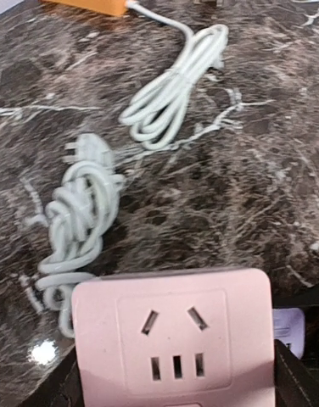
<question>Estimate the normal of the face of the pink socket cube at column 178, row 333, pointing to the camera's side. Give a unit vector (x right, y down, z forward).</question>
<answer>[0.01, -0.21, -0.98]</answer>
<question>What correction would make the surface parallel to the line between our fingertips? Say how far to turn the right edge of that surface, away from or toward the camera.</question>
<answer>turn it 5 deg toward the camera</answer>
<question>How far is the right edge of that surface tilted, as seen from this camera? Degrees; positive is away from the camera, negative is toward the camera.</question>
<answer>4</answer>
